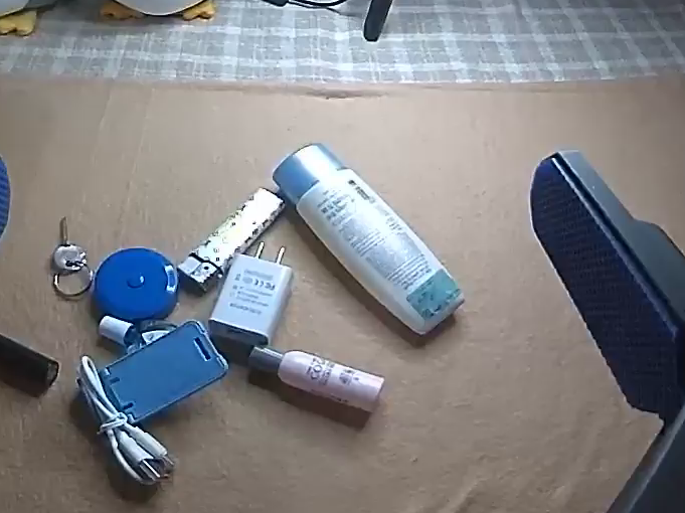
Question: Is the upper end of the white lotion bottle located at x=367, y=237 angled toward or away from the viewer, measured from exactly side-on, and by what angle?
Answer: away from the viewer by 17°

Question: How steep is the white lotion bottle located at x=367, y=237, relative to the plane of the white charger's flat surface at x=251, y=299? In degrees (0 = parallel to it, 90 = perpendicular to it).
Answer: 3°

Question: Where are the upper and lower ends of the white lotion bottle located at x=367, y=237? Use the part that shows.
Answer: x=291, y=153 and x=445, y=319

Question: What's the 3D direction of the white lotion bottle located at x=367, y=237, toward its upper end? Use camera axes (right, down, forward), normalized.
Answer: [-0.62, -0.73, 0.29]

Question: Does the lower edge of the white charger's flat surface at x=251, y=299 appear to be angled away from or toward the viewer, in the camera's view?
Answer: toward the viewer

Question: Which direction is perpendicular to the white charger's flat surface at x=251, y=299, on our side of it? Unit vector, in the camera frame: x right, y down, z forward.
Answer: [0.08, -0.49, -0.87]

